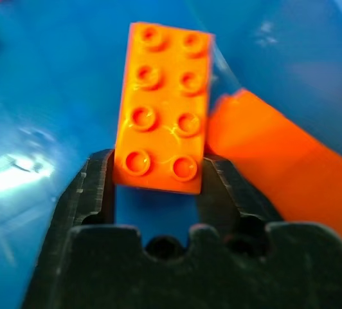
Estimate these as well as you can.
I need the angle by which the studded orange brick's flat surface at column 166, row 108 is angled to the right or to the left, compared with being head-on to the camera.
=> to the right by 2 deg
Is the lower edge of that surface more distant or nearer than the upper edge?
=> nearer
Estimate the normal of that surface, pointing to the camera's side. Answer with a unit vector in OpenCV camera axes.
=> [0.05, -0.13, -0.99]
